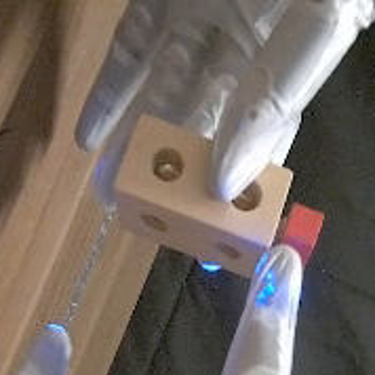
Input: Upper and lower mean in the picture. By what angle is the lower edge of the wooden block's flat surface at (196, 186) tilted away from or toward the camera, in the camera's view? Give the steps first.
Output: Normal (right, down, forward): (0.05, -0.51, -0.86)
Result: 31° toward
